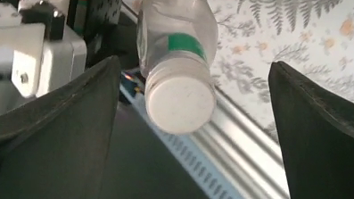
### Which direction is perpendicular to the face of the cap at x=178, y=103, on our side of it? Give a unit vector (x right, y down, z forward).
x=0.01, y=0.49, z=-0.87

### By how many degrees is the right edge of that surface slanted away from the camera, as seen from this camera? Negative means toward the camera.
1

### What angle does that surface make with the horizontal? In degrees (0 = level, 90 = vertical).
50°.

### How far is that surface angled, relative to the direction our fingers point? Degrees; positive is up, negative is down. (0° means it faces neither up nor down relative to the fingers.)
33

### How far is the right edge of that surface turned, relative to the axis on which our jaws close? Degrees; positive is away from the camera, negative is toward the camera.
4

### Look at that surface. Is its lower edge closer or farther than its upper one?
Farther.

